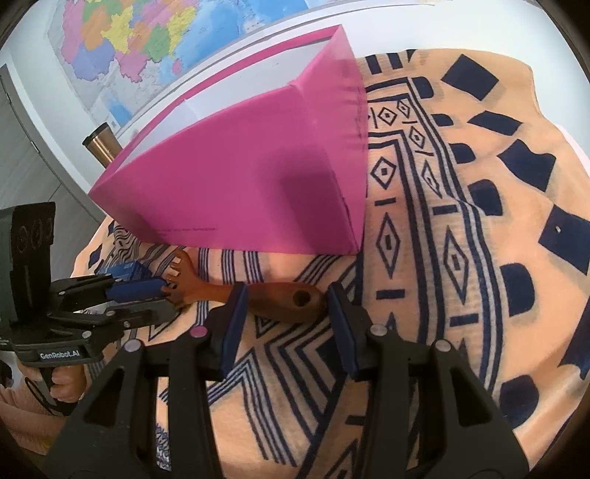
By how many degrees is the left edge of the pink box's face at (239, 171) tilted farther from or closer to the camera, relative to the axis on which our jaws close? 15° farther from the camera
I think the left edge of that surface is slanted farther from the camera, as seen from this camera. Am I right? Yes
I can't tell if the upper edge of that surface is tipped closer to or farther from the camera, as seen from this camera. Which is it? Closer to the camera
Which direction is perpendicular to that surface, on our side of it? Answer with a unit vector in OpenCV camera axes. (-0.25, 0.84, -0.48)
